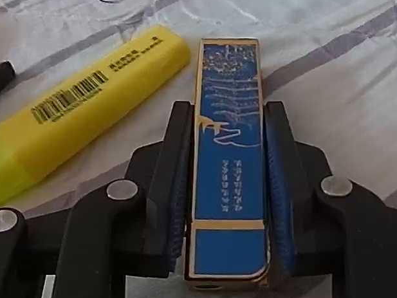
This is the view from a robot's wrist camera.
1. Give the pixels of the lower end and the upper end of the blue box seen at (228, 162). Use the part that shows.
(226, 283) and (229, 39)
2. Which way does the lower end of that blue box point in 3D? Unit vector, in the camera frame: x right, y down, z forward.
x=-0.06, y=0.81, z=-0.58
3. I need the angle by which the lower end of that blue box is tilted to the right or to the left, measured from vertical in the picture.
1 degree to the left.
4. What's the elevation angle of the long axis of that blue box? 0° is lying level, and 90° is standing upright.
6 degrees.
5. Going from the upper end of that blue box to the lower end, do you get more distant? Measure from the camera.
No.
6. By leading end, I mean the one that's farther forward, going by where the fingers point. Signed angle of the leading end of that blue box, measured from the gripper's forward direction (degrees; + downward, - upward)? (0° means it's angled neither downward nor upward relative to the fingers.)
-20
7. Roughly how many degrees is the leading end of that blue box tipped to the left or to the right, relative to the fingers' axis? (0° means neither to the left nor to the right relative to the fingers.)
1 degree to the right.
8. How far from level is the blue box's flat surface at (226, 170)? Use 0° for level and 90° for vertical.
9 degrees.
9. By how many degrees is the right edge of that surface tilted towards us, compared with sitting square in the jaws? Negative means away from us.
-1
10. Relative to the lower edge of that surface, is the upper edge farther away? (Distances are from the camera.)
Yes.
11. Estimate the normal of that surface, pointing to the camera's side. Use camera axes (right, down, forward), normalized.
x=-0.02, y=-0.59, z=-0.81
